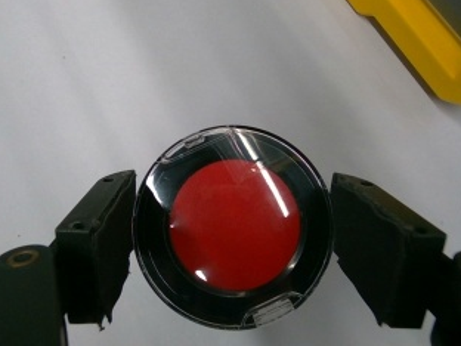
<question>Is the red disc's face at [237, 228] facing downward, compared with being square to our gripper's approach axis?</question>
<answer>No</answer>
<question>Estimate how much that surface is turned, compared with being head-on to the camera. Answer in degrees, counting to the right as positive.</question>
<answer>4</answer>
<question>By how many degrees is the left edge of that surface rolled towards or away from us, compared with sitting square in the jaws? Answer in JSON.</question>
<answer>{"direction": "away", "degrees": 3}</answer>
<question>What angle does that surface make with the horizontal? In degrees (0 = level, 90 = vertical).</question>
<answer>8°</answer>
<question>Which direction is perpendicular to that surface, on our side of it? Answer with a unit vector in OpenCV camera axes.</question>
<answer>[0.05, -0.06, -1.00]</answer>
